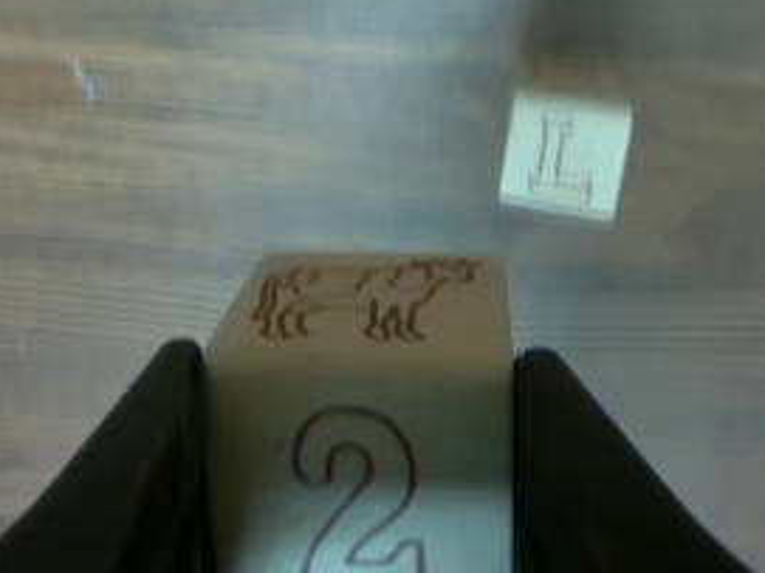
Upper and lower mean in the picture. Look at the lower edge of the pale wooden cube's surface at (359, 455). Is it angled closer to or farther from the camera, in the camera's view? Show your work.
Normal (right, down, forward): (-0.04, 0.15, -0.99)
Result: farther
